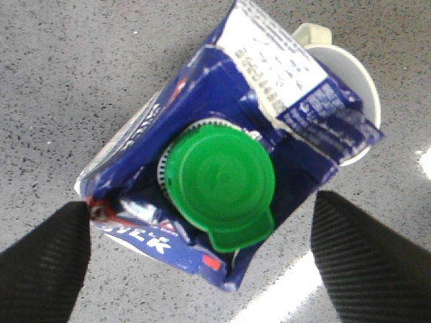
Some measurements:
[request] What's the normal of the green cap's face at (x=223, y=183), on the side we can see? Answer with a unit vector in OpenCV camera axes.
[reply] [0.22, -0.06, -0.97]
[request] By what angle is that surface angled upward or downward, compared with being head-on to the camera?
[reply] 0°.
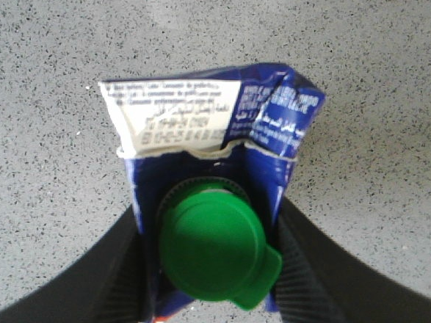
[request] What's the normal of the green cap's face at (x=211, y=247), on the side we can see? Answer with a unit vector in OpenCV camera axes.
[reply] [0.05, 0.12, -0.99]
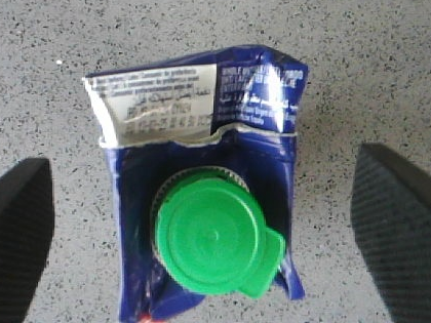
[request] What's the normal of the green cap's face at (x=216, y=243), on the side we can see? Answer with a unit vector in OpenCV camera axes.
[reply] [-0.11, -0.08, -0.99]
